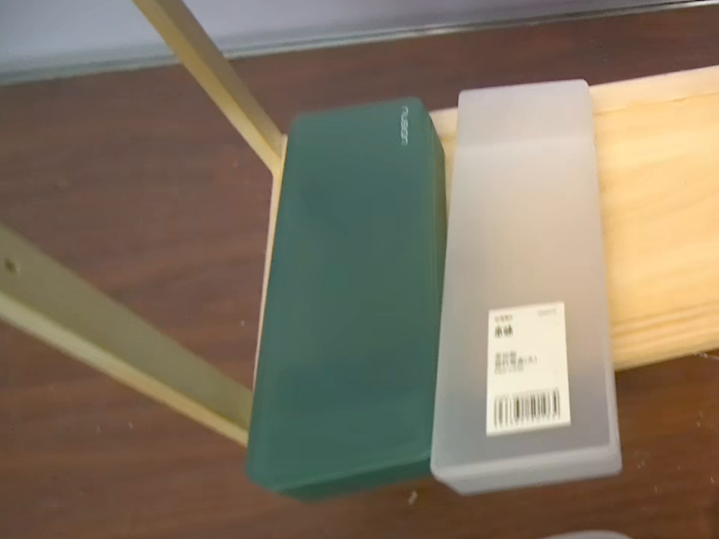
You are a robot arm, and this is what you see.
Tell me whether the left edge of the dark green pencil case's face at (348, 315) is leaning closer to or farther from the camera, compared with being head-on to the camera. Farther
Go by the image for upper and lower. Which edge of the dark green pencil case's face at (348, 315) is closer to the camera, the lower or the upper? Lower
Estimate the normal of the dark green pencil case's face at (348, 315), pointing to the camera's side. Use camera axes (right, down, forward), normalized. (-0.44, -0.59, -0.68)
